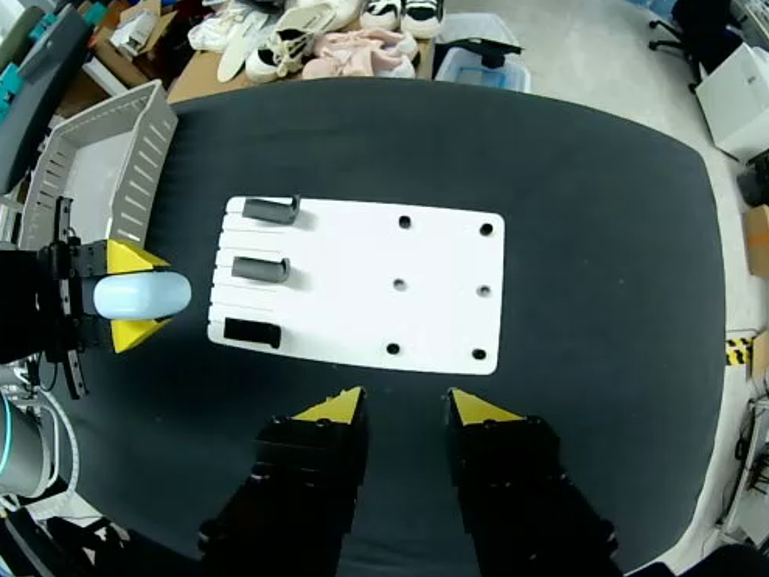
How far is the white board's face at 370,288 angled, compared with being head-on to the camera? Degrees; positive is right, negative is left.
-6
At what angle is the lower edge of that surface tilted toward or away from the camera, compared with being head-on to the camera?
6° toward
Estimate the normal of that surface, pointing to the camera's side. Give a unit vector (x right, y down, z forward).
[-0.07, -0.10, -0.99]
